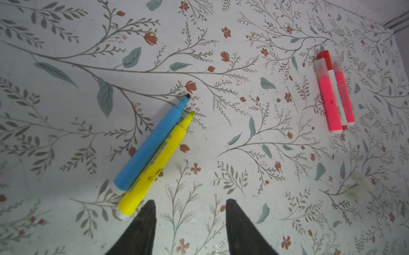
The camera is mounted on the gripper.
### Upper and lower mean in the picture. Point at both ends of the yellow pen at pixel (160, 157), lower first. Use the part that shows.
(118, 217) and (193, 111)

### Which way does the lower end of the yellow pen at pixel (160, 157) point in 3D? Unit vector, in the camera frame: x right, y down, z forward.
(-0.51, 0.77, -0.38)

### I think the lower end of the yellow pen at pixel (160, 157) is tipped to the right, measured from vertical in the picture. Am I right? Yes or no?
No

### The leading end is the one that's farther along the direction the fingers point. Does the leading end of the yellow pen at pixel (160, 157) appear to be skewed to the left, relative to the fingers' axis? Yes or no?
No

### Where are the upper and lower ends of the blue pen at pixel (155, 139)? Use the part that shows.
(189, 94) and (115, 193)

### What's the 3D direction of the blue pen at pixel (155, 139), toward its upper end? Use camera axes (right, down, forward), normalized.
(0.53, -0.77, 0.35)

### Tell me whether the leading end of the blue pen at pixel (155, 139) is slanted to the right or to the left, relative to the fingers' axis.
To the right

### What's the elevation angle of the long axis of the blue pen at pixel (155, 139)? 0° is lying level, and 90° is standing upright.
1 degree

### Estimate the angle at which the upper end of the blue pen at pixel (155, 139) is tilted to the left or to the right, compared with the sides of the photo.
37 degrees to the right

